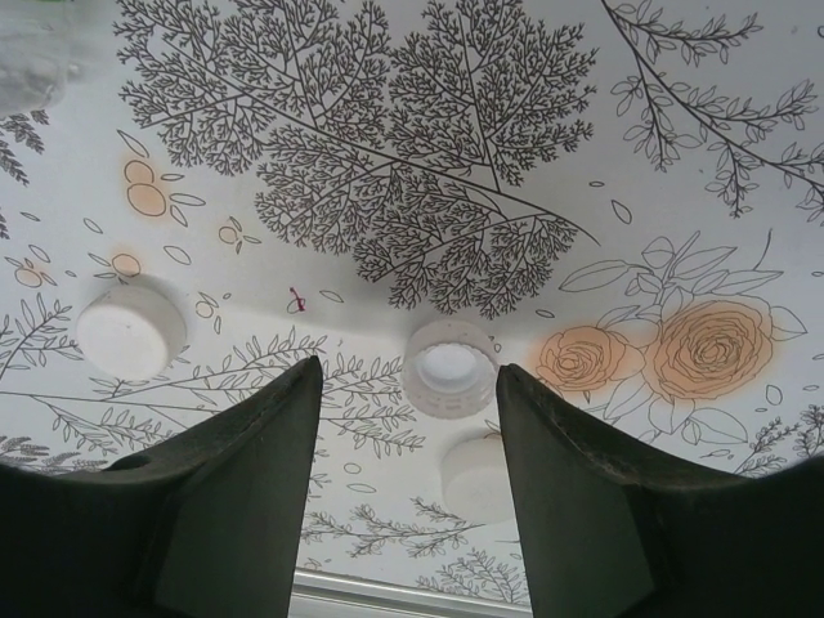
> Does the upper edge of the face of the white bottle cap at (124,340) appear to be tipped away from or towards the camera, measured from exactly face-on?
towards
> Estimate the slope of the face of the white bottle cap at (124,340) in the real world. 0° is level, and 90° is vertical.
3°
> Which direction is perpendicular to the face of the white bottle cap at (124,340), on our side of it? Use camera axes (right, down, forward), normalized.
x=-0.02, y=0.45, z=-0.89
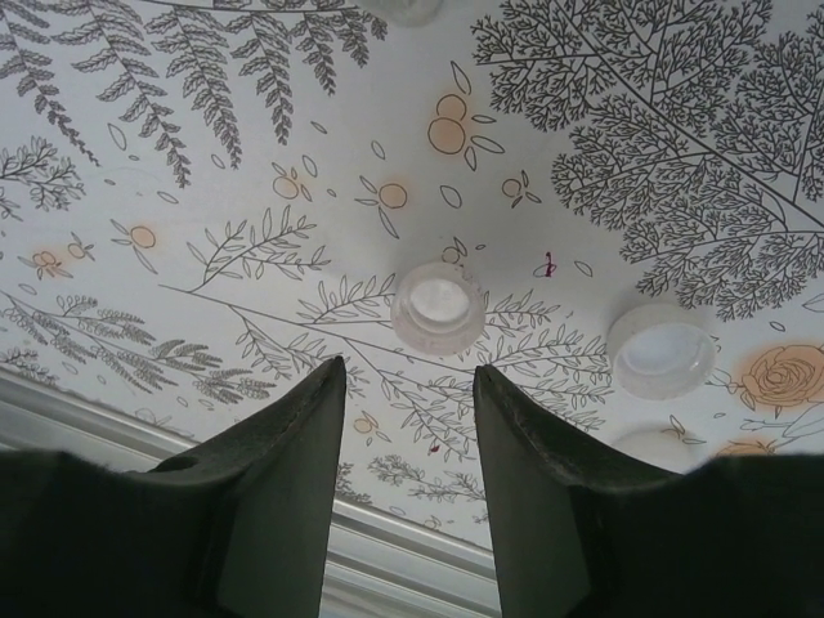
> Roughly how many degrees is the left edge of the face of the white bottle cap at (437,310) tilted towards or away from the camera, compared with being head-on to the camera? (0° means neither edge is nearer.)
6° away
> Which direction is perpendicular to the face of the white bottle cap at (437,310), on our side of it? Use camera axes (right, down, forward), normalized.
x=-0.14, y=0.49, z=-0.86
